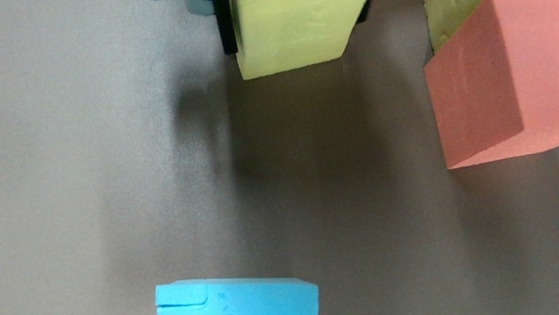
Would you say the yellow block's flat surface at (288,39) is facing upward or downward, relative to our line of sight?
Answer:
down
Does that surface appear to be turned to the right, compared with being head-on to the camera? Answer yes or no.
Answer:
yes
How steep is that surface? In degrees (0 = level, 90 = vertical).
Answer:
90 degrees
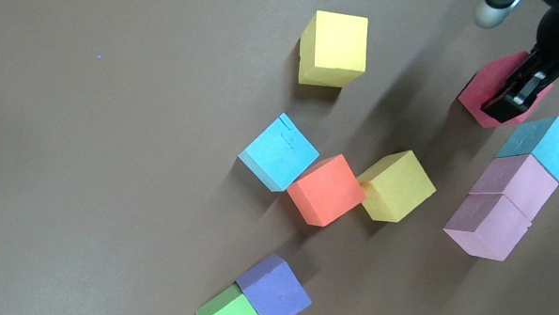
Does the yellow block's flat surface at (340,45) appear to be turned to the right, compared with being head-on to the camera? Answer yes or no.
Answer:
yes
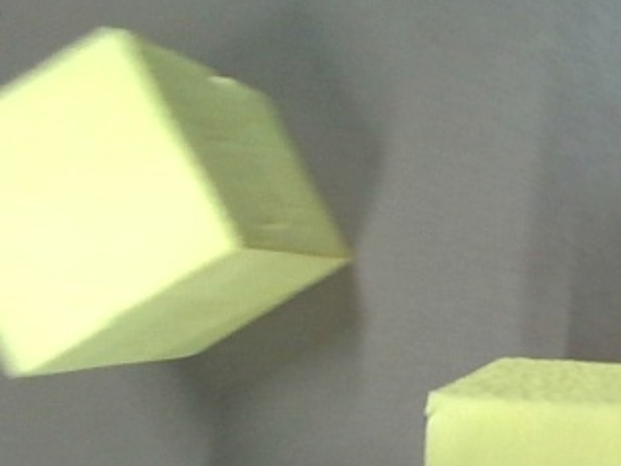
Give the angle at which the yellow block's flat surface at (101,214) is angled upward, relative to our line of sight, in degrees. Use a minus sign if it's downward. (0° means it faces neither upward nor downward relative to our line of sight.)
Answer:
6
